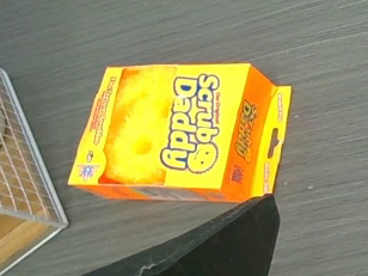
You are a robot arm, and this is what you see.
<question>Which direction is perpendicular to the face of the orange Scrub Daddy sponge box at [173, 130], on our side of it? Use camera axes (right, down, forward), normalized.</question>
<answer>(-0.56, -0.36, -0.74)</answer>
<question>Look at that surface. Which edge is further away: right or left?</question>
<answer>Left</answer>
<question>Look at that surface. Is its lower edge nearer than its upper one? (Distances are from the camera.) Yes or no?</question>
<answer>Yes</answer>
